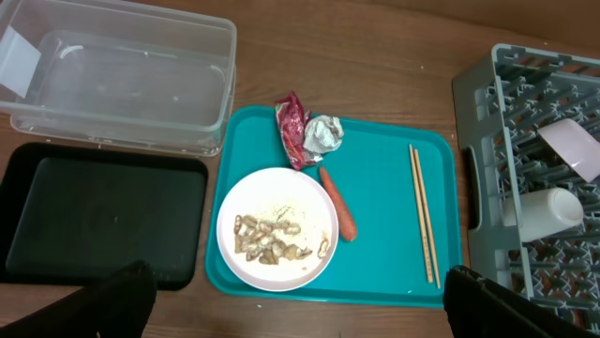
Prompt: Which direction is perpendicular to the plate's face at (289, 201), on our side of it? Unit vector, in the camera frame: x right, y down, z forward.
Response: (0.14, -0.27, -0.95)

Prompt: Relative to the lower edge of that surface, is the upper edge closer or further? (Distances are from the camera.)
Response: further

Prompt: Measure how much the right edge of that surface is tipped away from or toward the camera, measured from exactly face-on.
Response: 6° away

